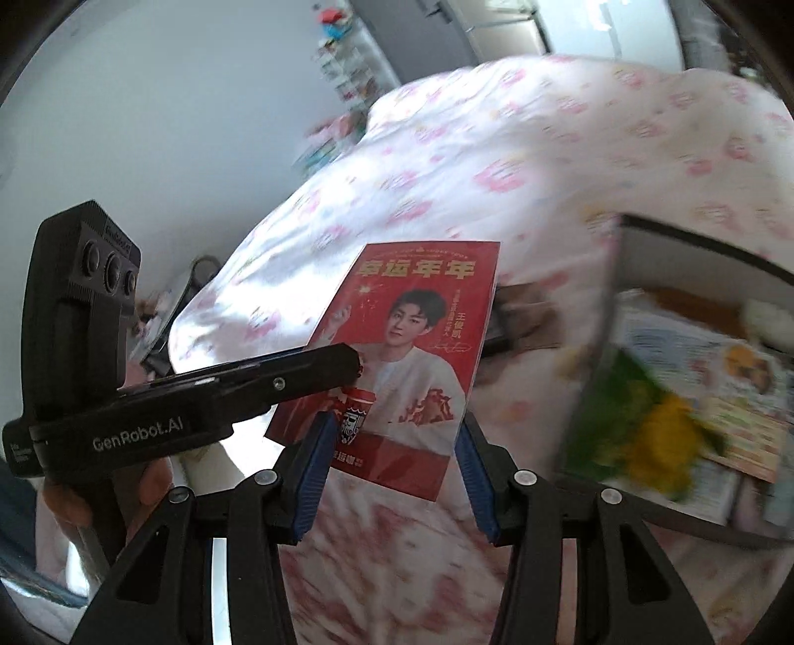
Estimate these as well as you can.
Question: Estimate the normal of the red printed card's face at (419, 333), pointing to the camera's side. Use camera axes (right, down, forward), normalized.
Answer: (-0.25, -0.58, -0.77)

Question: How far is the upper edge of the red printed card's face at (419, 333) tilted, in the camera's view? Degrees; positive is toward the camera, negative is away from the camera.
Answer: -34

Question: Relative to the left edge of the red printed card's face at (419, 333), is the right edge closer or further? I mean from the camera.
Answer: closer

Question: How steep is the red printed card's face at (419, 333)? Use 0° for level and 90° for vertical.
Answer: 10 degrees

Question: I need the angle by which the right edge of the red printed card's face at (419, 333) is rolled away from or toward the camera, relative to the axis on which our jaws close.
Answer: 15 degrees toward the camera

